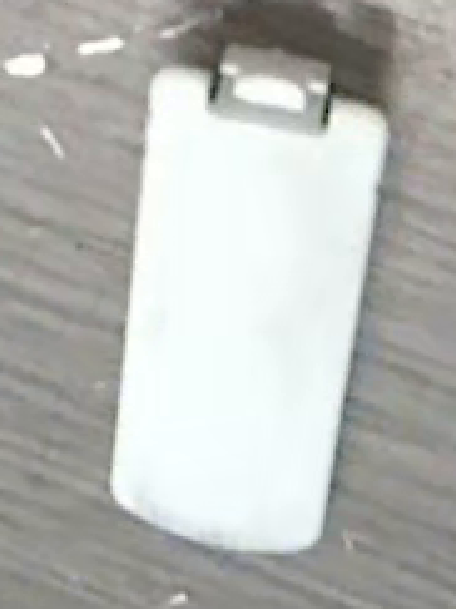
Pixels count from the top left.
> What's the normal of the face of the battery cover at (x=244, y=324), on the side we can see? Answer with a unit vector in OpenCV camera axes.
[-0.14, 0.67, -0.73]
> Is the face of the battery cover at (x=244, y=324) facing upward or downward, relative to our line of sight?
Down.
